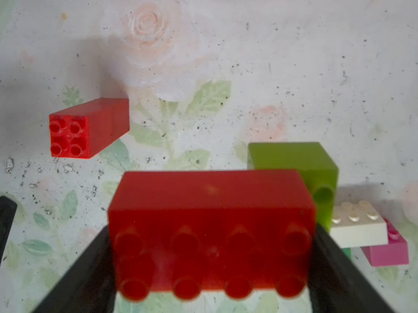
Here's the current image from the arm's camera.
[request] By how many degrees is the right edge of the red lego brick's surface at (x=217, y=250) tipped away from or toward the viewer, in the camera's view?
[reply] 3 degrees away
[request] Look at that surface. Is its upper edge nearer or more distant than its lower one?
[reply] Nearer
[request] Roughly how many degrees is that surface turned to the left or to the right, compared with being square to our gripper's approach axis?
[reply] 2 degrees right
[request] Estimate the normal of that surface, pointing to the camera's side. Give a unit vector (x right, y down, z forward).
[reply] (0.01, 0.40, -0.92)
